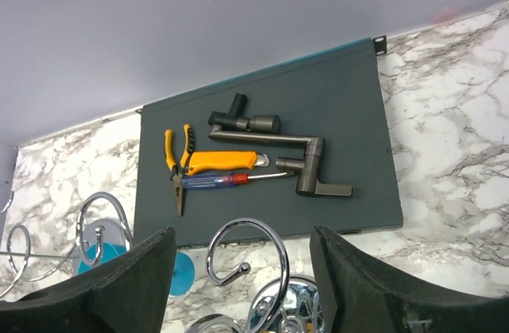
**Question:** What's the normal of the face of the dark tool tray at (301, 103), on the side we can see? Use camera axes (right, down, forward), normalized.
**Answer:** x=-0.39, y=-0.31, z=-0.87

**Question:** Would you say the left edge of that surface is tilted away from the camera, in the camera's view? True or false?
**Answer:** true

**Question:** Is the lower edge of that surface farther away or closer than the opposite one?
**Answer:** closer

